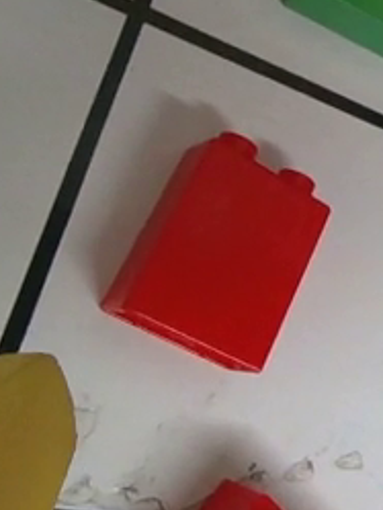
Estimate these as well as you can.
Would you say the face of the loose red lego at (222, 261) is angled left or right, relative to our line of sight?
right

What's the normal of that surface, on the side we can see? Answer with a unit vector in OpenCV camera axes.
(0.33, -0.05, -0.94)

